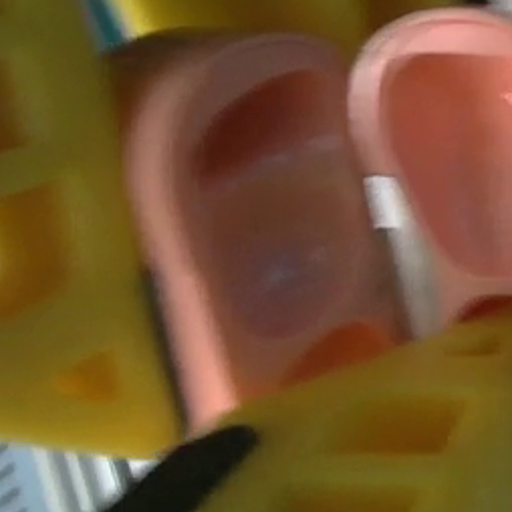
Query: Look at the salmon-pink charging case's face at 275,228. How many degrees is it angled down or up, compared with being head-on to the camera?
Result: 2 degrees down.
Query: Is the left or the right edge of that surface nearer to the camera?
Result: Left.
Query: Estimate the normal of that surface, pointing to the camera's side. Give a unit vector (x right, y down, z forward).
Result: [0.47, 0.06, -0.88]
